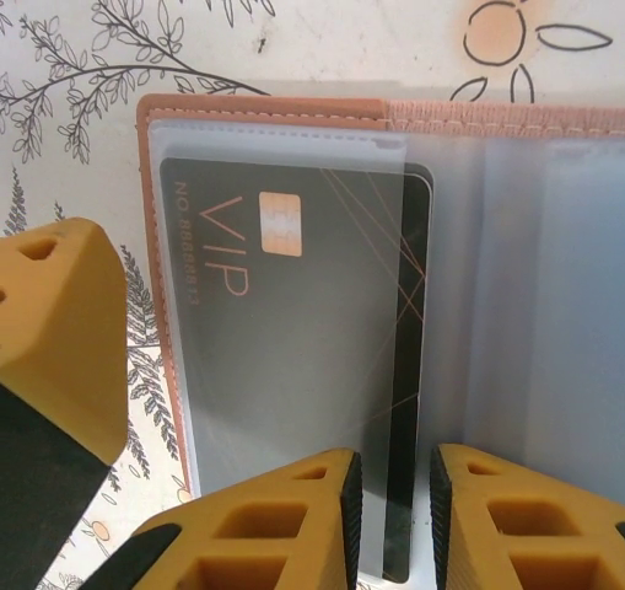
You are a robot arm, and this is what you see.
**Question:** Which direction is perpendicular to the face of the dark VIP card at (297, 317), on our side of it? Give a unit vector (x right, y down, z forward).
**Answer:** [-0.53, 0.29, -0.80]

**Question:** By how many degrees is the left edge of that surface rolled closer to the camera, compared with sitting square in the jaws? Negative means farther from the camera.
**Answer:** -23

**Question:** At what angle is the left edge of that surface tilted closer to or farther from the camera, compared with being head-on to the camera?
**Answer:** Farther from the camera by 36°

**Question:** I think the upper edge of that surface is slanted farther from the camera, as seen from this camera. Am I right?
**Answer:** No

